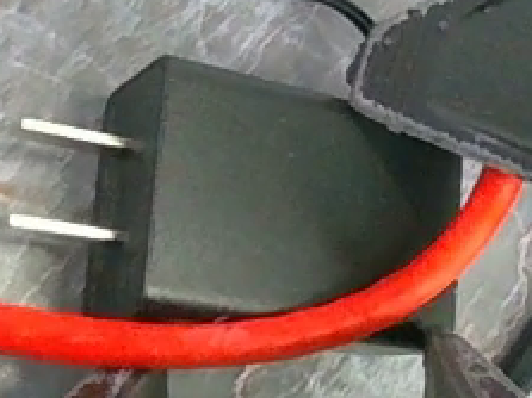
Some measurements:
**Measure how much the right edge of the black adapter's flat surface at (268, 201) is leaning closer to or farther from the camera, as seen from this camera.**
23 deg farther

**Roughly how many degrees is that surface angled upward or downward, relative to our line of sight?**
11 deg up

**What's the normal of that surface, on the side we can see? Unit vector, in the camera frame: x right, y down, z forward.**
x=0.38, y=-0.18, z=-0.91

